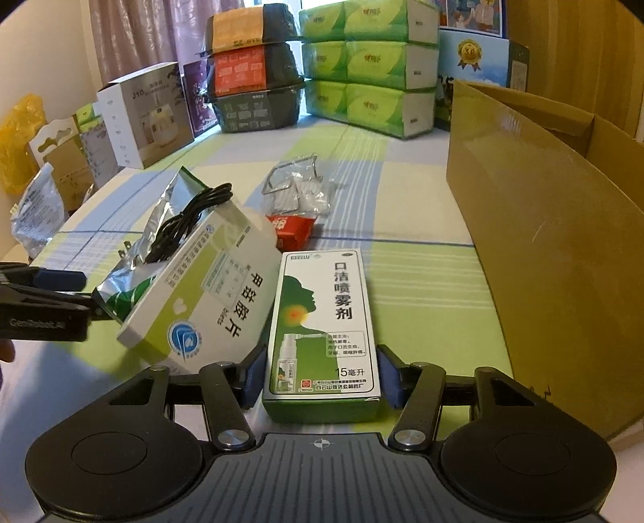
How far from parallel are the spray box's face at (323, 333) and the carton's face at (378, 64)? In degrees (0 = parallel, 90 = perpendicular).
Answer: 90°.
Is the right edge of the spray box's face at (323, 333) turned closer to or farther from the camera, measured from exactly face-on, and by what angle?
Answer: 3° closer.
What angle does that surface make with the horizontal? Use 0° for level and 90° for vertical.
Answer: 2°.
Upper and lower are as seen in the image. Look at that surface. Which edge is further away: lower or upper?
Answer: Upper.
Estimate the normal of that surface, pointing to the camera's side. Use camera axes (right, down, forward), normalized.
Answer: x=-0.04, y=-0.76, z=-0.65
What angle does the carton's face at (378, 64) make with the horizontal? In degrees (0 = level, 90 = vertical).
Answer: 88°.
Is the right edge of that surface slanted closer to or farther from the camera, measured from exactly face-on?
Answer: Closer.
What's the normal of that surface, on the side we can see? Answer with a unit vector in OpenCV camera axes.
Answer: x=-0.78, y=0.43, z=-0.45
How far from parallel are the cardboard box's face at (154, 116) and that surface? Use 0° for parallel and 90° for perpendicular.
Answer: 69°.
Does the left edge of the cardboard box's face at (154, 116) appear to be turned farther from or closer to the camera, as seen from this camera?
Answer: Closer.
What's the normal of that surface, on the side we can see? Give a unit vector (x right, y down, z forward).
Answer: x=0.86, y=0.31, z=-0.41
